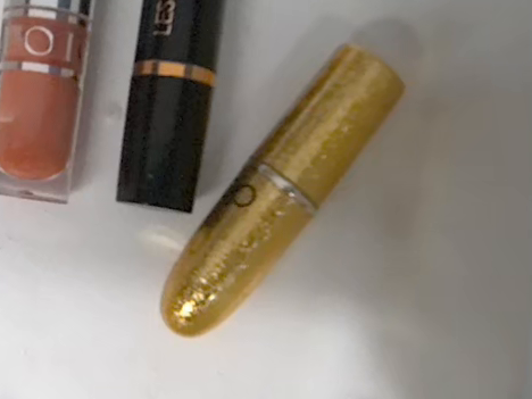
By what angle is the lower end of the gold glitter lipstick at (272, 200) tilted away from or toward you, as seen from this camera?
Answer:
6 deg toward me.
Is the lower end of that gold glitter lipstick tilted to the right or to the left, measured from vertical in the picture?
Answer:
To the left.
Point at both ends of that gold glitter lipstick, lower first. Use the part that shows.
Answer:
(173, 331) and (379, 58)
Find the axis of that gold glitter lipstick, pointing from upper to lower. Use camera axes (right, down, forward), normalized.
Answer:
[-0.61, 0.79, -0.09]
